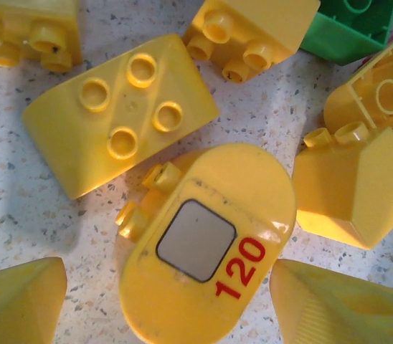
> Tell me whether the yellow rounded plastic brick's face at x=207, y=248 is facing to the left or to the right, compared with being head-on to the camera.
To the right
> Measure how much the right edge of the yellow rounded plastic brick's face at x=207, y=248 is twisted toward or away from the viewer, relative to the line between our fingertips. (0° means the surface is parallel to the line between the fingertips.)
Away from the viewer by 13 degrees
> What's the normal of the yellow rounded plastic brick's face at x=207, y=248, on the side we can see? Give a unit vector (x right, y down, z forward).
x=0.31, y=0.01, z=-0.95
